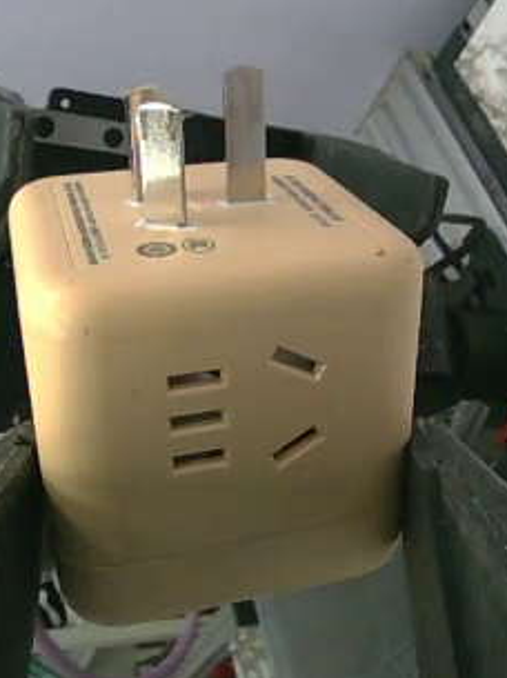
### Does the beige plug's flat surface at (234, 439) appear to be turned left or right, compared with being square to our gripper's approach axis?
Right.

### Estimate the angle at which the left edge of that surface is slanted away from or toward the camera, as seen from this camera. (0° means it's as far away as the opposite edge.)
Toward by 17 deg.

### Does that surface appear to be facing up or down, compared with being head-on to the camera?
Down.

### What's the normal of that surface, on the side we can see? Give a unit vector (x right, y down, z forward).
(0.26, 0.43, -0.86)

